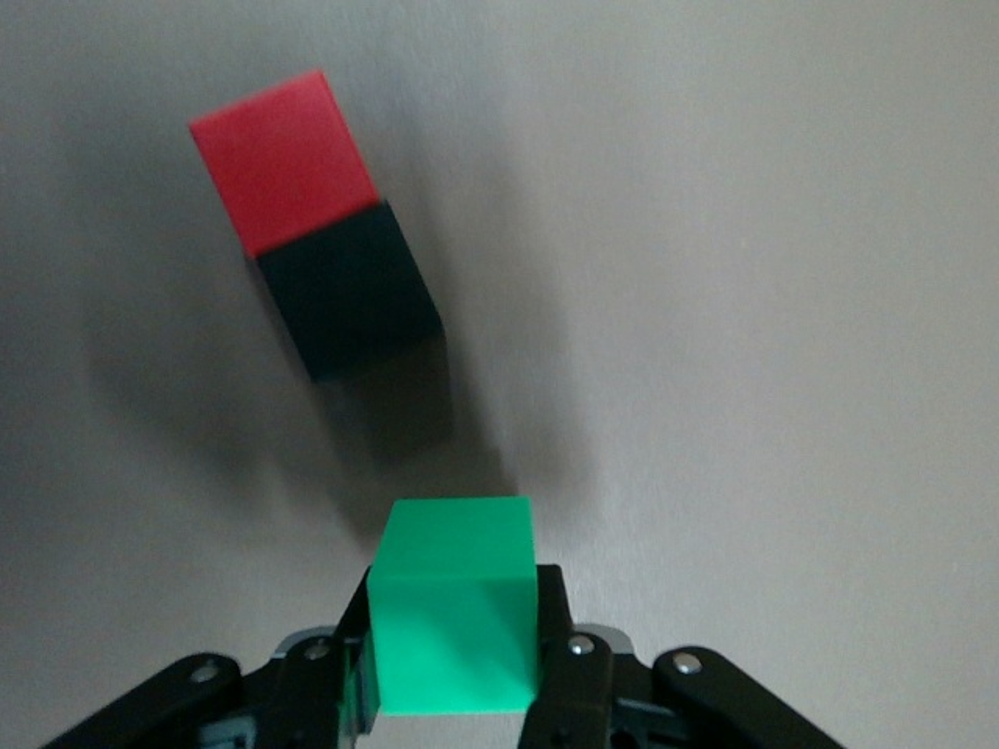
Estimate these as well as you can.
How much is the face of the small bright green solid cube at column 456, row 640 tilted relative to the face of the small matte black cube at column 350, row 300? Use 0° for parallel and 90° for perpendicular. 18 deg
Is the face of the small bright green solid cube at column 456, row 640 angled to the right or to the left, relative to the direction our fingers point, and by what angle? left by 2 deg
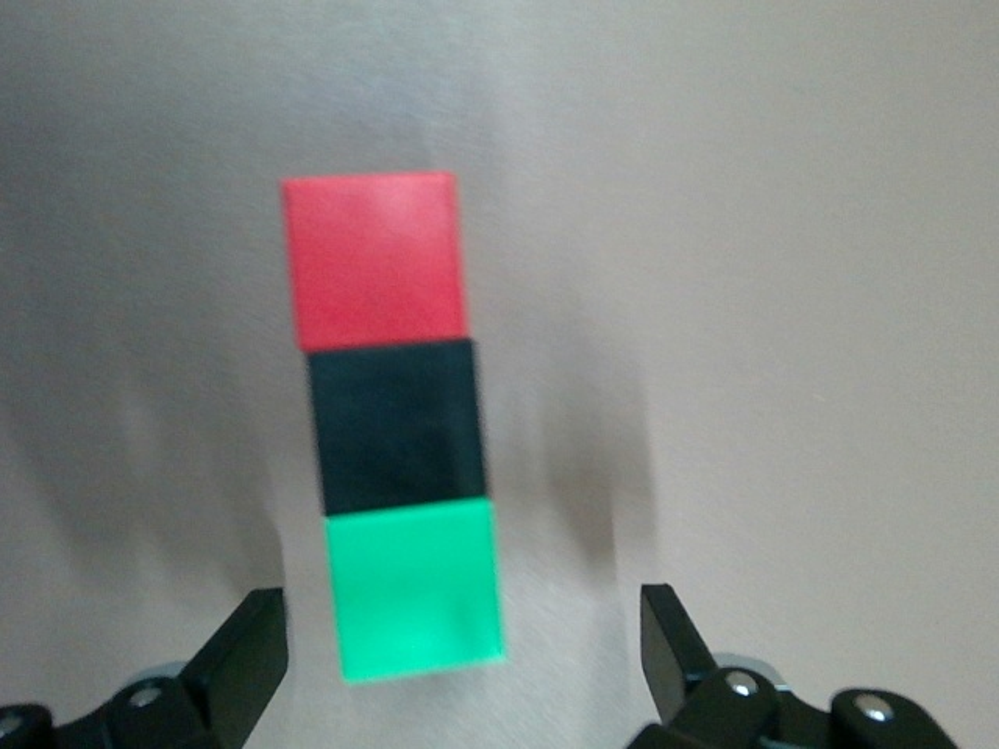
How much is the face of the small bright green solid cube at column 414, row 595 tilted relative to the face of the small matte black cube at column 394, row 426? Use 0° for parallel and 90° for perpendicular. 1 deg
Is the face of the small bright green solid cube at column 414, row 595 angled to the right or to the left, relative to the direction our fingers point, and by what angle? right by 7 deg
